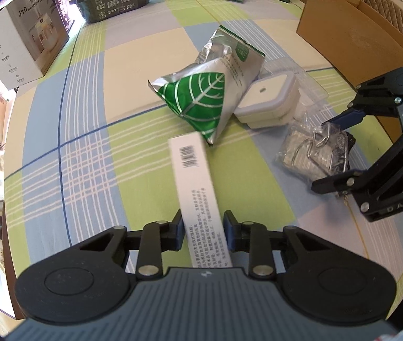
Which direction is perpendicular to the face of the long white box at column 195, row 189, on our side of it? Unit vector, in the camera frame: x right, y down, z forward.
x=-0.01, y=-0.38, z=-0.92
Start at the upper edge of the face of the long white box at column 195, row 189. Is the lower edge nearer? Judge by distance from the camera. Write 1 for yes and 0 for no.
1
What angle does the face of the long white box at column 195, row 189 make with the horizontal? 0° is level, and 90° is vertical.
3°.
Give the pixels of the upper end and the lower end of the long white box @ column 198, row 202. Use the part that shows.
column 183, row 134 and column 214, row 270
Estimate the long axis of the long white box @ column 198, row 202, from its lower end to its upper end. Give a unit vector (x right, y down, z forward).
x=-0.21, y=-0.91, z=0.36
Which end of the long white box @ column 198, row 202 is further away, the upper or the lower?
Upper.
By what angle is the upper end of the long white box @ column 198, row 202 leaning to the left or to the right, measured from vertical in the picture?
Left by 13°.
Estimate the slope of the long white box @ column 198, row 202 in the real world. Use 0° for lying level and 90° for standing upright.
2°.
